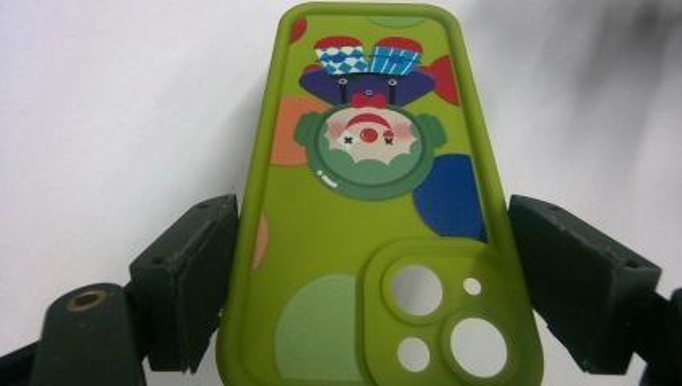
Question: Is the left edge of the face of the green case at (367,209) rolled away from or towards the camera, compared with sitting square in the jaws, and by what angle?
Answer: Away from the camera by 2°.

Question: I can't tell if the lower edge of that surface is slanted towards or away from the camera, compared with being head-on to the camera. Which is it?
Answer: Towards the camera.

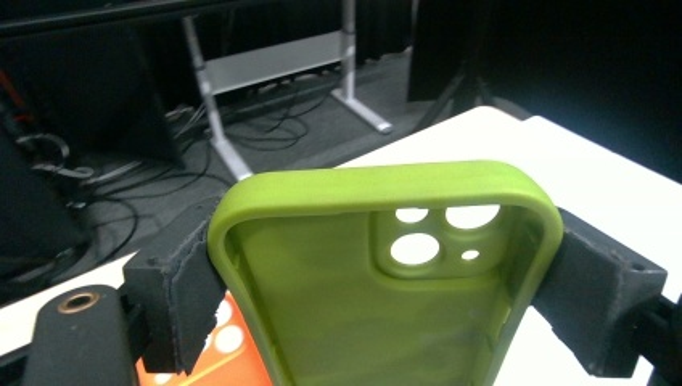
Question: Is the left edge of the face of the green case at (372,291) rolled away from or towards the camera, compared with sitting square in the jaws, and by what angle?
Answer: Towards the camera by 1°.

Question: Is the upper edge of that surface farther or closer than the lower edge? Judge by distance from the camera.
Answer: Closer.

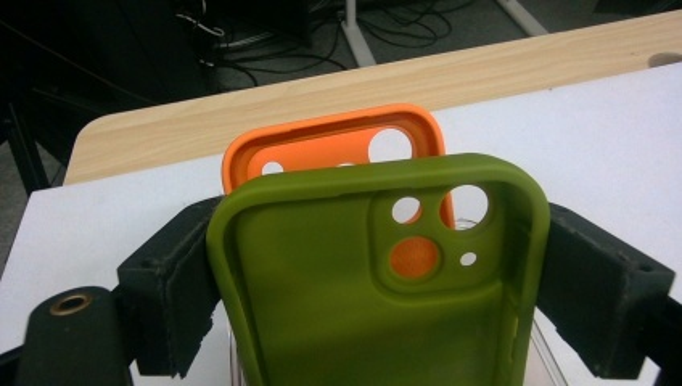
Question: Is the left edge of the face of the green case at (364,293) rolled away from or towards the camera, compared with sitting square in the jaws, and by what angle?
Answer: Towards the camera by 3°.

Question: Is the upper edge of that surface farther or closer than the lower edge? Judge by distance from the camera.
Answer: Closer.

